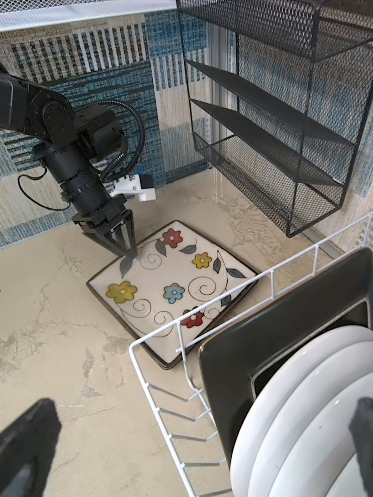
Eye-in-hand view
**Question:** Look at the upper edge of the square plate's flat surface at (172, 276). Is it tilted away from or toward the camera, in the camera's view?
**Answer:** Away from the camera

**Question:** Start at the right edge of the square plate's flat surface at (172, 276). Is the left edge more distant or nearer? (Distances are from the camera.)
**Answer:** More distant

